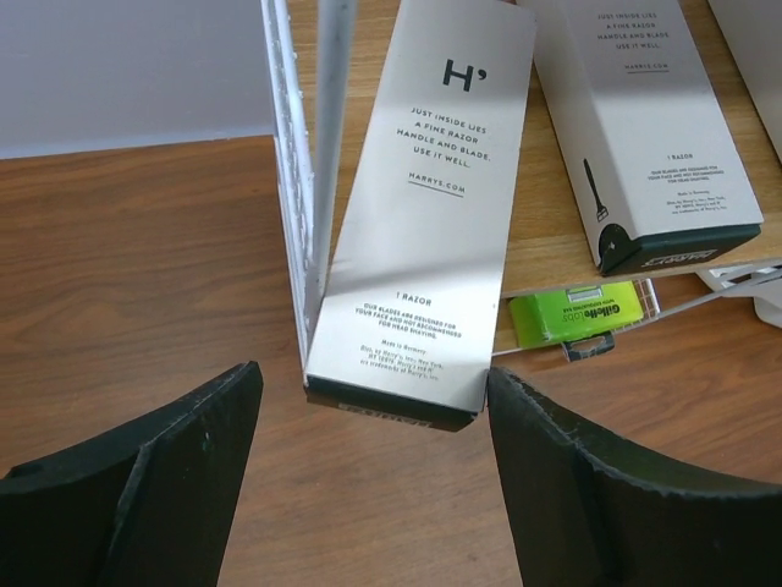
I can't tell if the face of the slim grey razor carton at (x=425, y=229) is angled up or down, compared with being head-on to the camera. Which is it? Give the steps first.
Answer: Normal (right, down, forward): [0.15, -0.29, -0.94]
Result: up
